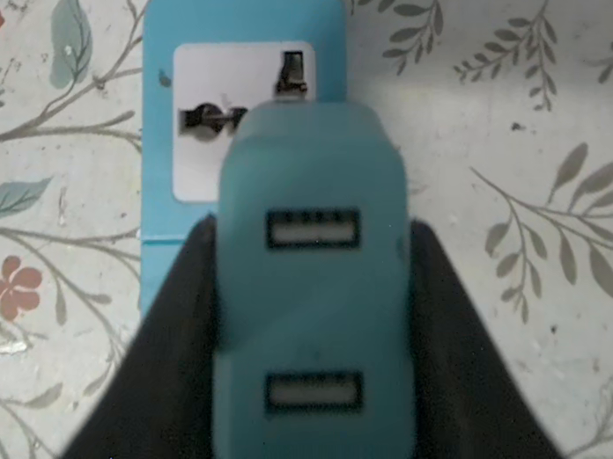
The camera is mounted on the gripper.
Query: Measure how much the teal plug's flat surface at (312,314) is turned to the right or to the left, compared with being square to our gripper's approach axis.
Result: 1 deg to the right
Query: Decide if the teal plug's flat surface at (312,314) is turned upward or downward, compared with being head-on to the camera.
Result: Downward
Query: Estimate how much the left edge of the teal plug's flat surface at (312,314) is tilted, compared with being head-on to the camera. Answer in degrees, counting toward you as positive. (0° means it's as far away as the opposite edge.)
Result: 1
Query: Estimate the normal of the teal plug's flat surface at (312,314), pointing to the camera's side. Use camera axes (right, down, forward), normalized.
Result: x=0.01, y=0.34, z=-0.94
